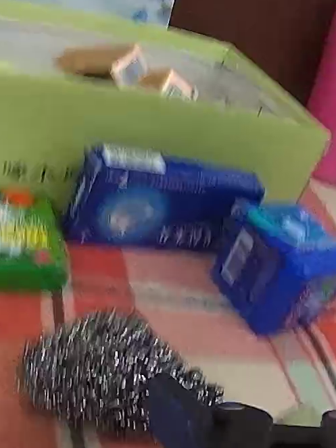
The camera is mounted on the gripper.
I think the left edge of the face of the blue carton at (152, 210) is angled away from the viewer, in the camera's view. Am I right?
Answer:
no
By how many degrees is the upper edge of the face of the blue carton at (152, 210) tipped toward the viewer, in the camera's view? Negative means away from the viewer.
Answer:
42
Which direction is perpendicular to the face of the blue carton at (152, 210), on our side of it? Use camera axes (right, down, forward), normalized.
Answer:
[0.32, 0.66, -0.68]
